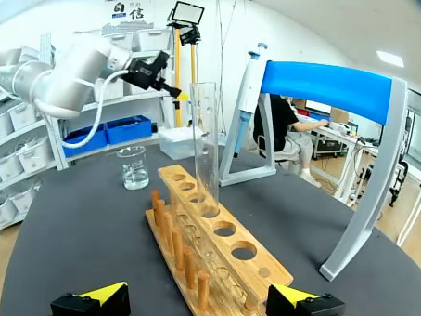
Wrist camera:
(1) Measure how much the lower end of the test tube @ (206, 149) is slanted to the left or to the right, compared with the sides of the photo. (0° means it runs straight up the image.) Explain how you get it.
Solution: Ends: lower (208, 217); upper (203, 82)
Result: 2° to the right
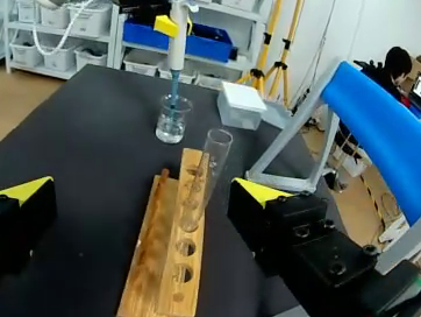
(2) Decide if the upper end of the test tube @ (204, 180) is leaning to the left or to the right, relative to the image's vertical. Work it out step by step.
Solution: Ends: upper (222, 129); lower (184, 230)
Result: to the right
